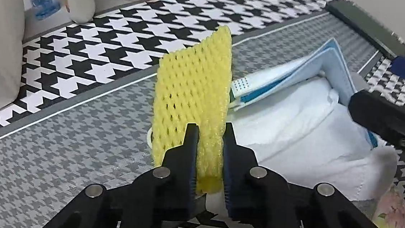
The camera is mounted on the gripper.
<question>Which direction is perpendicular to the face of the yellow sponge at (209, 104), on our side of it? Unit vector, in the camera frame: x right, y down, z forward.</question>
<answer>x=-0.46, y=-0.48, z=-0.75</answer>
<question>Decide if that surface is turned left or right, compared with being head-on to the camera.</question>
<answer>Left.</answer>
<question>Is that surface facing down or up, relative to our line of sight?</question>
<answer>Up.</answer>
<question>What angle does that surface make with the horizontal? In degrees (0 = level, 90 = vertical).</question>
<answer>32 degrees.</answer>
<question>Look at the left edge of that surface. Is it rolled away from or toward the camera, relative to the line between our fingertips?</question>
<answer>Away.</answer>
